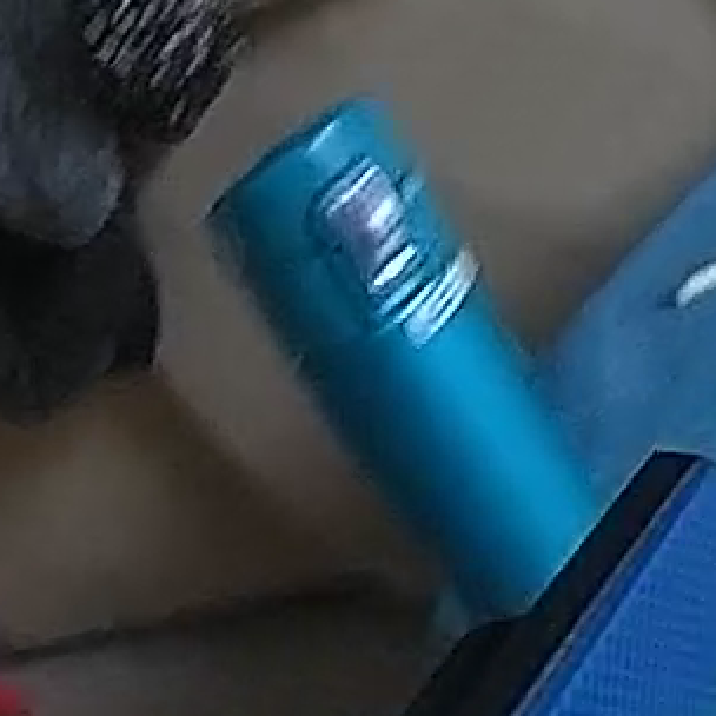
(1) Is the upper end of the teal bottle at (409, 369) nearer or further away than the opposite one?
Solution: Nearer
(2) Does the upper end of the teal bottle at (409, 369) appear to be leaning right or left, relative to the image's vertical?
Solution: Left
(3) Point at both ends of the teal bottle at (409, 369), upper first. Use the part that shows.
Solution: (283, 138) and (553, 589)
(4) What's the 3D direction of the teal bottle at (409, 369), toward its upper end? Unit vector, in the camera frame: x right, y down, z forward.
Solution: (-0.49, -0.76, -0.43)
